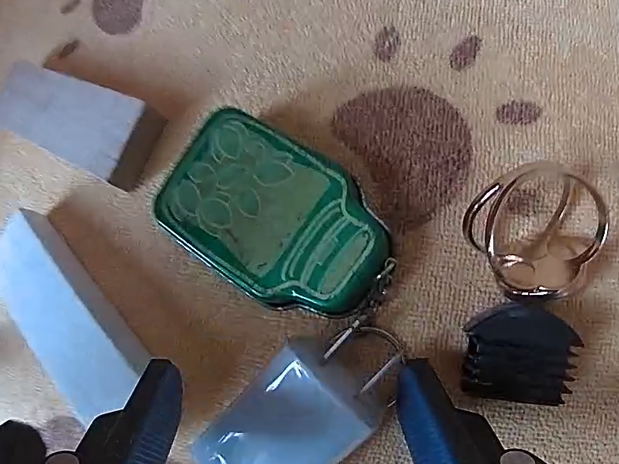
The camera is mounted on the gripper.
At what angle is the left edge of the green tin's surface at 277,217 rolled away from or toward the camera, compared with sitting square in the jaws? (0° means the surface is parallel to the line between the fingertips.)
away from the camera by 17°
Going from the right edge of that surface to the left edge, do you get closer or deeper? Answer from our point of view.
deeper
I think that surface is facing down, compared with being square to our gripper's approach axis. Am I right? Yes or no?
no
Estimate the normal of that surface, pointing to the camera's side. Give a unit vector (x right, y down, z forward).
(-0.26, -0.19, -0.95)
